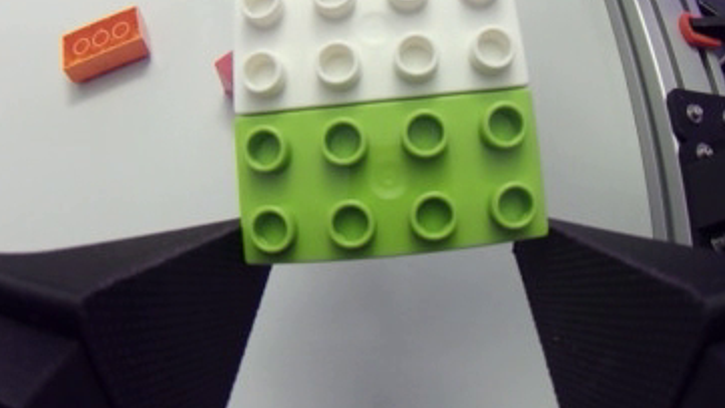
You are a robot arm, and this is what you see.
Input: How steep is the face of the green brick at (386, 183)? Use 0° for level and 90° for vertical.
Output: 19 degrees
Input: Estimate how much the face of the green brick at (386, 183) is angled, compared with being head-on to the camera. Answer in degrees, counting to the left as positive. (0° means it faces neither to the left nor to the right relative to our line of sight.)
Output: 1
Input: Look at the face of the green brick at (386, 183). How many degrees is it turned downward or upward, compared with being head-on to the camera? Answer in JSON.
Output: {"direction": "none", "degrees": 0}
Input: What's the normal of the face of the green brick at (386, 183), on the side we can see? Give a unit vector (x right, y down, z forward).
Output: x=-0.07, y=0.04, z=-1.00
